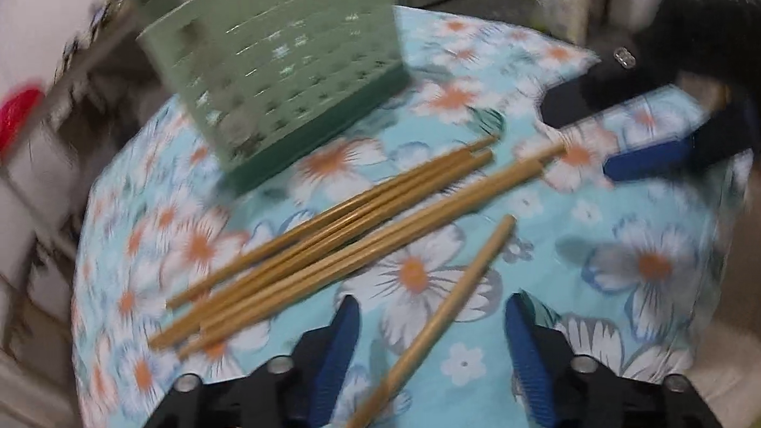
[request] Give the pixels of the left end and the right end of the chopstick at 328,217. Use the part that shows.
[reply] 168,307 and 497,135
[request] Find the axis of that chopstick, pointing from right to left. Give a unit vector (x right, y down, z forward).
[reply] (-0.89, 0.45, -0.08)
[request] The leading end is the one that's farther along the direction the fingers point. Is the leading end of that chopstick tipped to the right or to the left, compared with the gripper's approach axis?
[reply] Right.
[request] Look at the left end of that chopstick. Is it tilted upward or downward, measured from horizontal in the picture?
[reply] Down.
